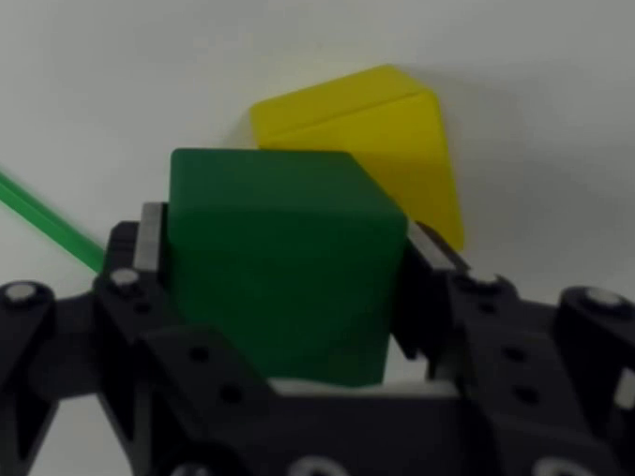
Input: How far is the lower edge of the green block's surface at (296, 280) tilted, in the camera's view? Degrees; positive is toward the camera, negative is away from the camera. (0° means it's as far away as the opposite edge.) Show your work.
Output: Normal (right, down, forward): x=0.17, y=0.41, z=-0.90
Result: -28
